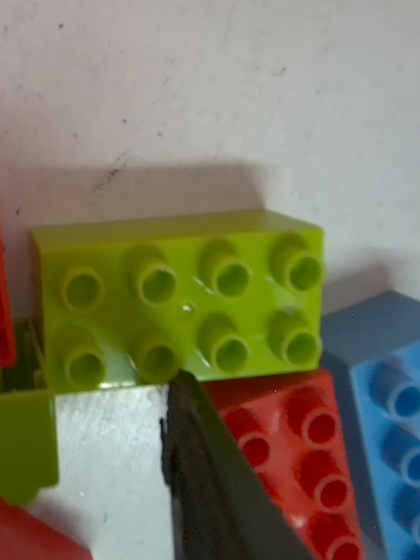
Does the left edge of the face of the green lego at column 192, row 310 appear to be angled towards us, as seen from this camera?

Yes.

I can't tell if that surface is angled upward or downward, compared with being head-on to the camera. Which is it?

Down.

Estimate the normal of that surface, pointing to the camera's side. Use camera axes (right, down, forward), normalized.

x=0.48, y=0.31, z=-0.82

